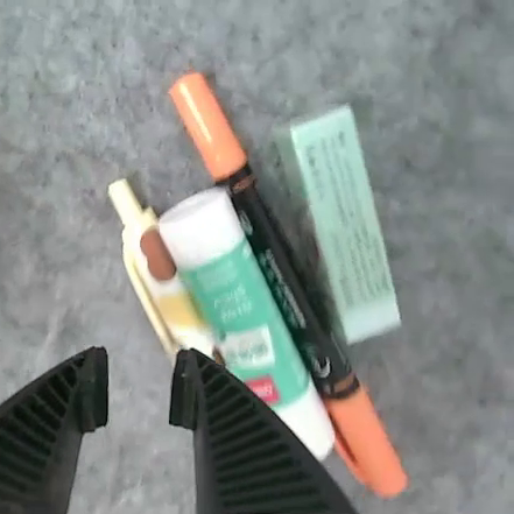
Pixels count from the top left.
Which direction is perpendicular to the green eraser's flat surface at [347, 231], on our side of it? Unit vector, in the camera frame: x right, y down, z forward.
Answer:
[0.28, 0.18, -0.94]
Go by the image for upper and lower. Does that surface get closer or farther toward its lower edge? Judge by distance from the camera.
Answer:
Farther
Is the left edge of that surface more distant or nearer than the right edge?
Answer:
Nearer
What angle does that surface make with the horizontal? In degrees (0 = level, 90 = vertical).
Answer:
4 degrees
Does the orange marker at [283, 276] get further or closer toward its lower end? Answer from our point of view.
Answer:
Further
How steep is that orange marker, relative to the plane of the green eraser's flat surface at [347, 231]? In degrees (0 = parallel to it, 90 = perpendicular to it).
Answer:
5 degrees
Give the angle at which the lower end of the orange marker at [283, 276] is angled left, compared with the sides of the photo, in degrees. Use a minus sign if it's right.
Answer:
-26
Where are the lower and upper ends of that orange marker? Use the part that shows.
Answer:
[392, 496] and [184, 75]
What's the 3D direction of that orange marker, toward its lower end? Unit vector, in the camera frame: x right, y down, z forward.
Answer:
[0.43, 0.88, 0.20]
